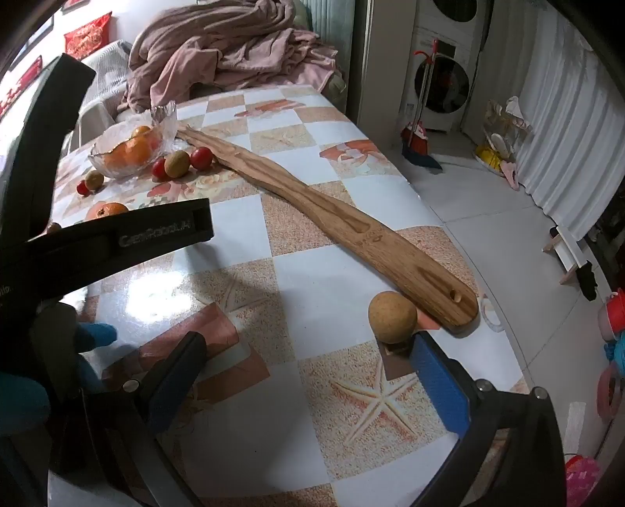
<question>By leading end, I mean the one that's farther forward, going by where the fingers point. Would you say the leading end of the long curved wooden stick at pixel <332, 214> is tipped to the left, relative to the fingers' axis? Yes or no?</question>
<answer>Yes</answer>
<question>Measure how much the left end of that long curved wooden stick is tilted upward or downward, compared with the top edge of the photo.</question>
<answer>33 degrees up</answer>
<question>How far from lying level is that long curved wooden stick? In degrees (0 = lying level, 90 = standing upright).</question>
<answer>0 degrees</answer>
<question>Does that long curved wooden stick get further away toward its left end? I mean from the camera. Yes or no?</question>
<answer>Yes</answer>
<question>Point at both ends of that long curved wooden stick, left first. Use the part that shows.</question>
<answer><178, 128> and <473, 320></answer>
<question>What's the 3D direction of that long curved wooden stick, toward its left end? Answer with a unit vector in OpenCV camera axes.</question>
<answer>x=-0.72, y=-0.56, z=0.42</answer>
